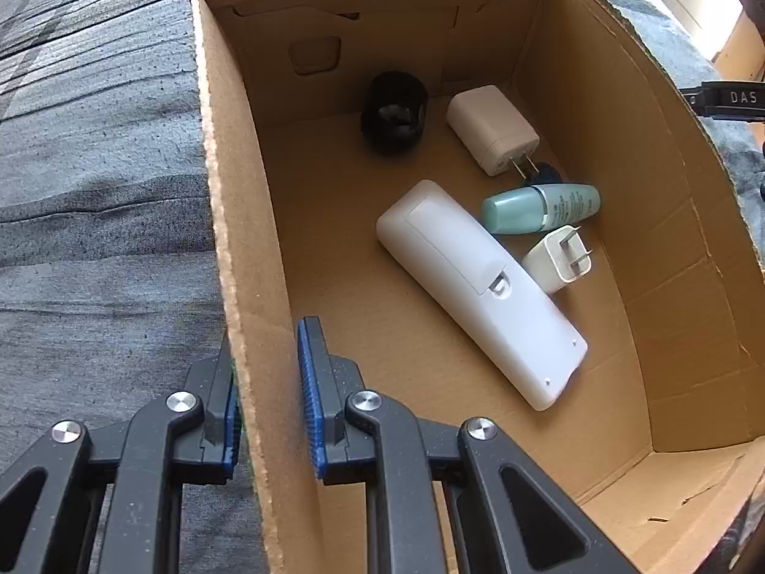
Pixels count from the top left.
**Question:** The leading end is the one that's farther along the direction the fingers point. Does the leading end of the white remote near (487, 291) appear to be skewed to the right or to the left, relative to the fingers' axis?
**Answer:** Left

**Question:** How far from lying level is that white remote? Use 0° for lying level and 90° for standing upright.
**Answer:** 1 degree

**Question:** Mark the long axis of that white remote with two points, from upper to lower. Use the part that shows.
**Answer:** (395, 200) and (569, 387)

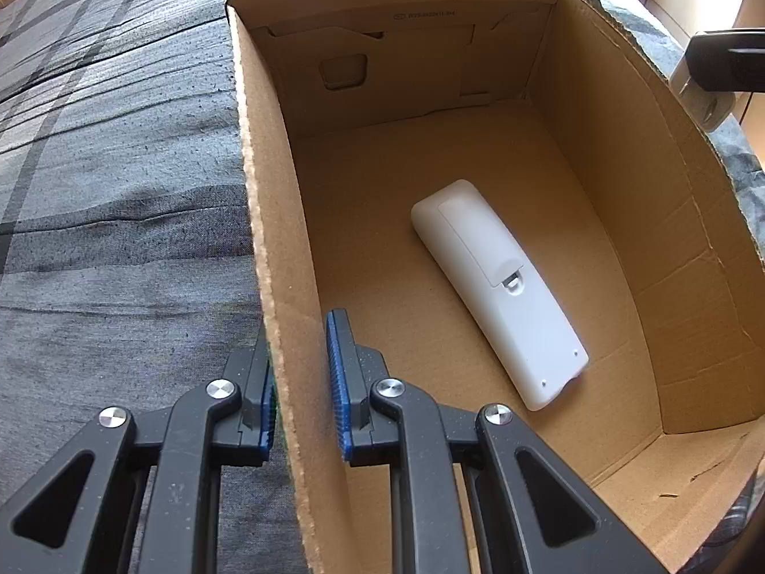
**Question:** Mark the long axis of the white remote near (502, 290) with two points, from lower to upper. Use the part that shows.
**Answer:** (561, 395) and (433, 190)

